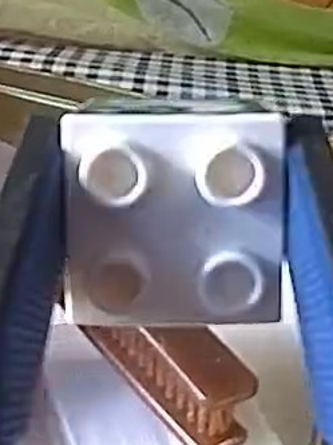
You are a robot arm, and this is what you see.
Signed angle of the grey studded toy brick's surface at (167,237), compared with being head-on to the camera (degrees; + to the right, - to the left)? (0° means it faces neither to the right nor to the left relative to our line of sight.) -1
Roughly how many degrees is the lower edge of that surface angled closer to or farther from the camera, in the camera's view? 20 deg farther.
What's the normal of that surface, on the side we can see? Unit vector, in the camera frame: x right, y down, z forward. (-0.02, 0.33, -0.95)
